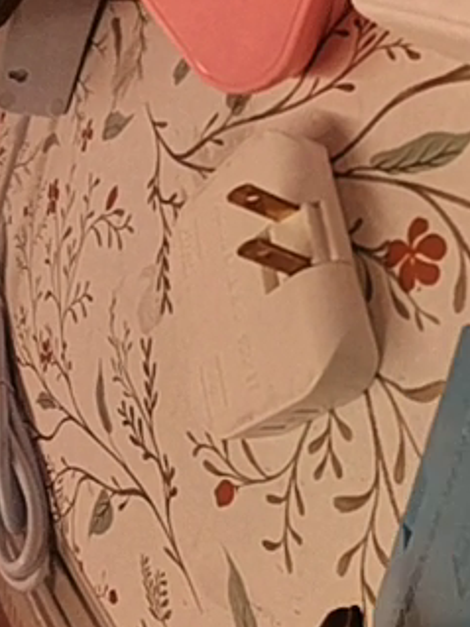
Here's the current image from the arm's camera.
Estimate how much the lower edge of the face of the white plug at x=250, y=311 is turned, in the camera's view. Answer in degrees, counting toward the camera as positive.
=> 6
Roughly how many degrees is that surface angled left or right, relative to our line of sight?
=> left by 54°
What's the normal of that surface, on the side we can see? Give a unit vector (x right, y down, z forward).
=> (-0.82, -0.06, -0.57)
